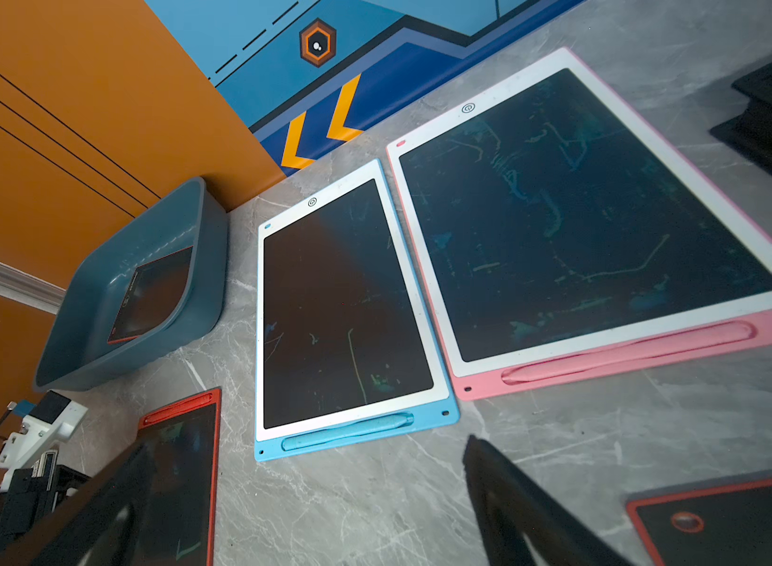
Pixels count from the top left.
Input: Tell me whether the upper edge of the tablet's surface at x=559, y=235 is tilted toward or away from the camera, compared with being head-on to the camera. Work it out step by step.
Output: Normal (right, down, forward): x=-0.35, y=-0.44, z=-0.83
Result: Away from the camera.
